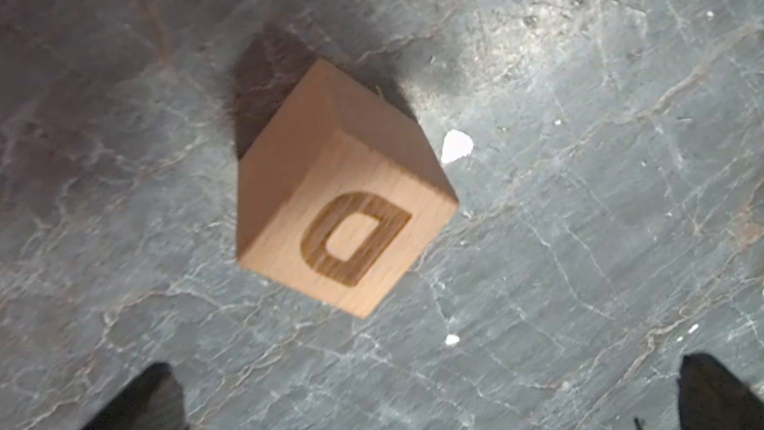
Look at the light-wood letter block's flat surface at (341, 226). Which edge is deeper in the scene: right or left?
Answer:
the right edge
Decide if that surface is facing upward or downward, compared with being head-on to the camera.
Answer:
downward
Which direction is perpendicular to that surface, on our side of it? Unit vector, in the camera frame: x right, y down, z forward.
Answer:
(0.22, 0.61, -0.76)
